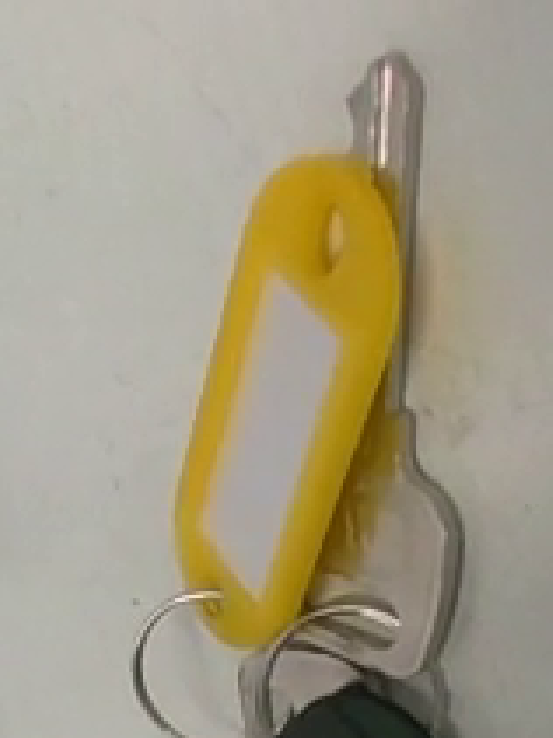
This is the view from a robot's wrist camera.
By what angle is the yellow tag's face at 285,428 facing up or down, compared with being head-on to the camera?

Down by 7 degrees.

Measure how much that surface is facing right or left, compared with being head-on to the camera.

Left by 51 degrees.

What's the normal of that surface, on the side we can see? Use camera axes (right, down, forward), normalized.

x=-0.77, y=0.05, z=-0.63

